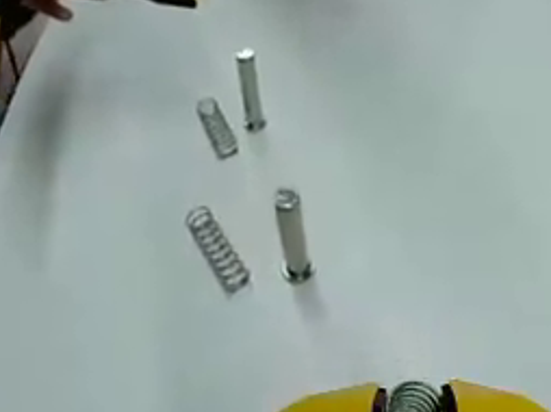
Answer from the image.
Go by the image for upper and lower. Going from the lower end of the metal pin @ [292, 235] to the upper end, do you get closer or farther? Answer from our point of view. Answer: Closer.
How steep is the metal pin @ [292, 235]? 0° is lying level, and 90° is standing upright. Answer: 90°.
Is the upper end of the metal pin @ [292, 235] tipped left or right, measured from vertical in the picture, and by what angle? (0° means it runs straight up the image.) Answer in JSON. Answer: {"direction": "left", "degrees": 9}
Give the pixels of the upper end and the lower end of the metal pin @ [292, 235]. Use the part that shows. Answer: [285, 188] and [299, 281]
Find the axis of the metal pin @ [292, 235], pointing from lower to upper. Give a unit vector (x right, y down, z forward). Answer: [-0.11, -0.66, -0.74]
